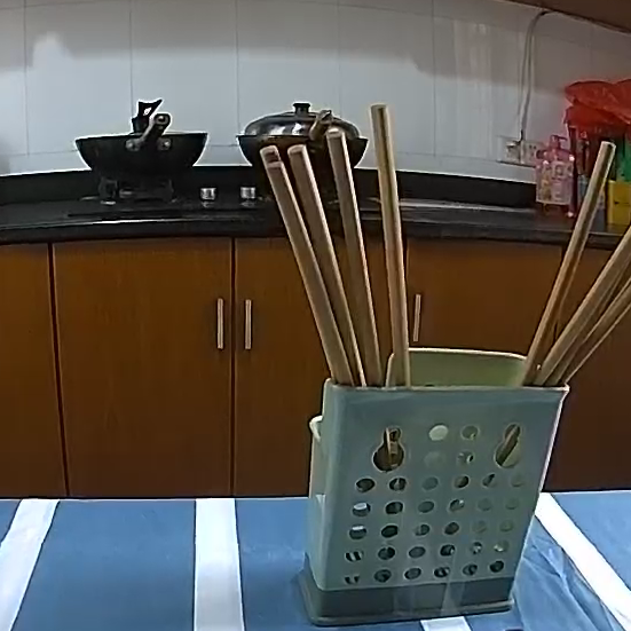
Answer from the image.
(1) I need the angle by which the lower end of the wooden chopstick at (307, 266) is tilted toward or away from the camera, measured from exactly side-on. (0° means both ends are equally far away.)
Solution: Away by 30°
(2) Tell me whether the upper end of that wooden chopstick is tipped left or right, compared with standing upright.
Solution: Left
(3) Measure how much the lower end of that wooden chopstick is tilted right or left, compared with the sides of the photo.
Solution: Right by 18°
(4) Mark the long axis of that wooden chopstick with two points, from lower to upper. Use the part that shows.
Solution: (344, 387) and (267, 147)
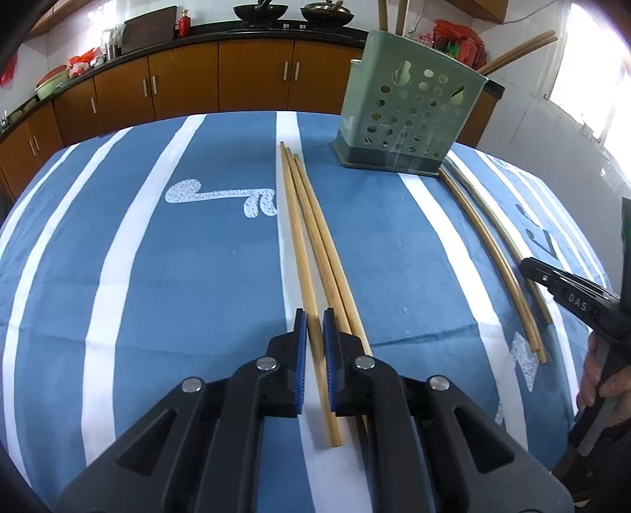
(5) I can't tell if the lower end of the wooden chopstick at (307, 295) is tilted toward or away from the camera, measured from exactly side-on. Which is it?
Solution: Toward
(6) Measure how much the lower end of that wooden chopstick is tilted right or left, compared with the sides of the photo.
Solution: Right by 10°
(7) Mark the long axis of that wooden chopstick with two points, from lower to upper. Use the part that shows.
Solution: (335, 447) and (283, 141)
